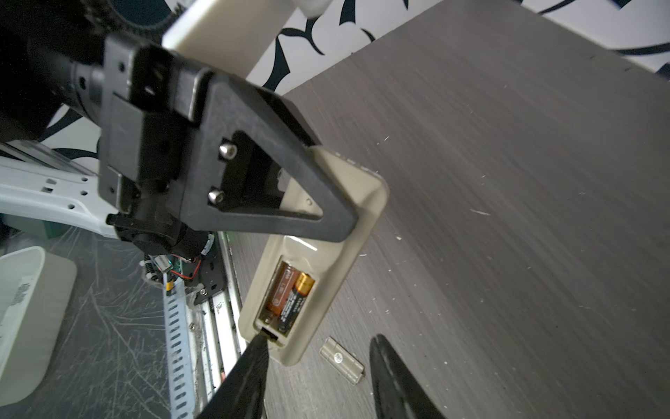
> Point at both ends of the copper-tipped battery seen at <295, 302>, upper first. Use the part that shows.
<307, 274> and <281, 332>
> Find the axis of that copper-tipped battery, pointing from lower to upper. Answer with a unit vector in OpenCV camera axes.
x=0.40, y=-0.84, z=-0.35
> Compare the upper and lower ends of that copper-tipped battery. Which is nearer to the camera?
Upper.
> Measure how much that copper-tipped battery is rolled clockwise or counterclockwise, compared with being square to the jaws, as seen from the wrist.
22 deg clockwise.
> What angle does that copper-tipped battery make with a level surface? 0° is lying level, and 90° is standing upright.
37 deg.
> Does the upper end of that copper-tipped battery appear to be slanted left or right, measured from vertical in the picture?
Right.
